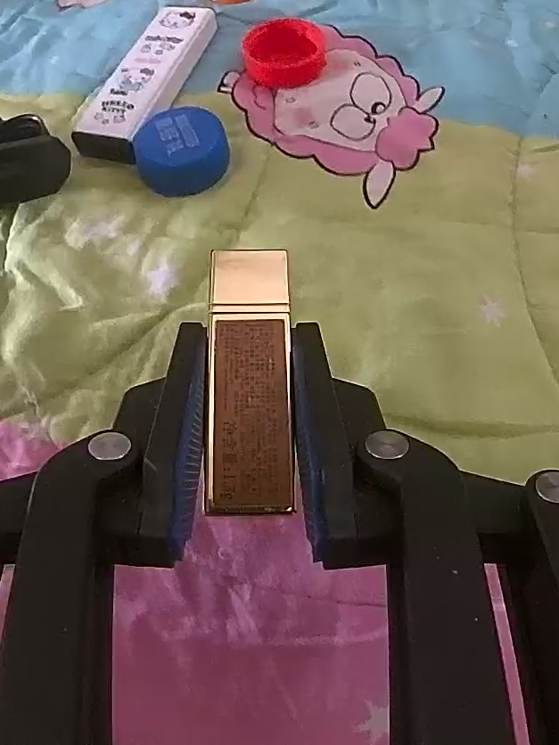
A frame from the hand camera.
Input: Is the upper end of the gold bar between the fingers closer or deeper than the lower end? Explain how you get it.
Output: Ends: upper (249, 250); lower (250, 514)
Axis, lower to upper (right, down, forward): (-0.03, -0.93, 0.37)
Result: Deeper.
